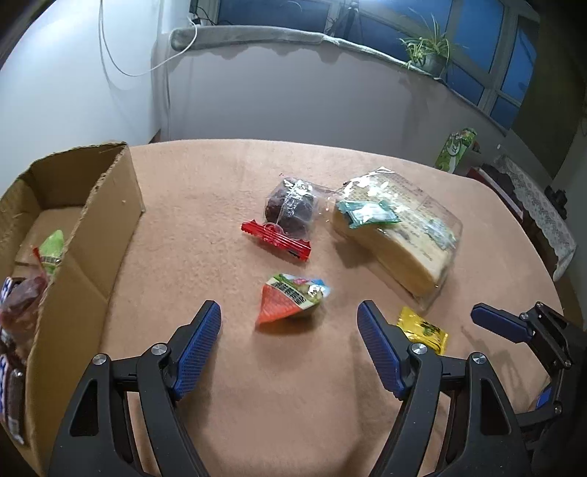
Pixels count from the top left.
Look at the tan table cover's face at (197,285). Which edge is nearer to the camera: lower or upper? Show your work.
Normal (right, down, forward): x=0.17, y=-0.66, z=-0.74
Result: The lower edge.

